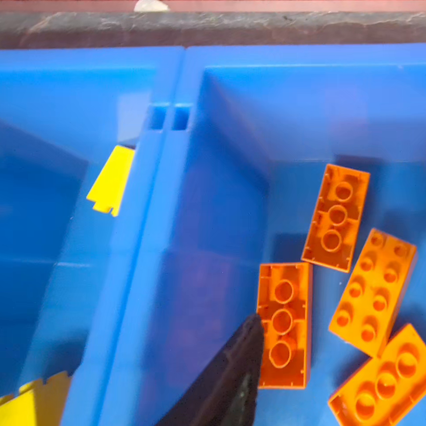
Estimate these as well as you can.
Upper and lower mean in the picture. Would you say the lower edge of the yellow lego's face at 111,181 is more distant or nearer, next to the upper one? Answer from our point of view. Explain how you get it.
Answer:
Normal (right, down, forward): [-0.42, -0.14, -0.90]
Result: nearer
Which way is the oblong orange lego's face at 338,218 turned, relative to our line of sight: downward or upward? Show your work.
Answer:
Normal (right, down, forward): [-0.45, -0.18, -0.87]
Result: upward
